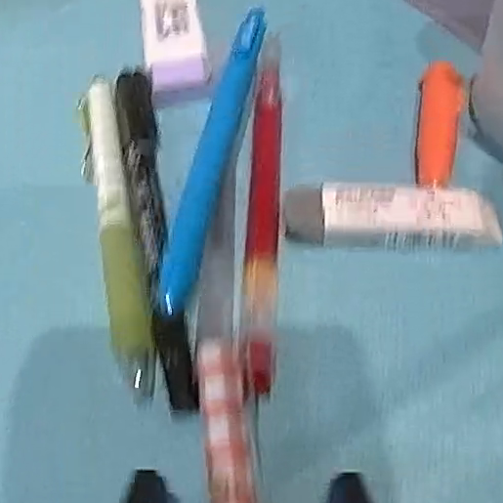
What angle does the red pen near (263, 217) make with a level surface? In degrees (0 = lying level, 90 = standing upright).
4 degrees
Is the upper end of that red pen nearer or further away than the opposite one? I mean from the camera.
further away
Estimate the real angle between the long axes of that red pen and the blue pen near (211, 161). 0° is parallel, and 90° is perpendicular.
8 degrees
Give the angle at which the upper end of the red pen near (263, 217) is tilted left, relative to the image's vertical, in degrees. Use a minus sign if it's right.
-2
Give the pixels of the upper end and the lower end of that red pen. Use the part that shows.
(270, 38) and (256, 396)
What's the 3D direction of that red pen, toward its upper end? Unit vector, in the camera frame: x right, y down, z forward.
x=0.04, y=-0.84, z=0.54
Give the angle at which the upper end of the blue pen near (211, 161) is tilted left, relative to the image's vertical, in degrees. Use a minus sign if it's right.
-17
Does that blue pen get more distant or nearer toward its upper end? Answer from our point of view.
more distant
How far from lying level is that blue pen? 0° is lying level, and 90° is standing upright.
3 degrees
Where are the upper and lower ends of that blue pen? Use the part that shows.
(260, 8) and (165, 317)
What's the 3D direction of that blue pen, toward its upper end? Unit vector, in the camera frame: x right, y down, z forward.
x=0.18, y=-0.83, z=0.53
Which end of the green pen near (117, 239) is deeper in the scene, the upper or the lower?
upper
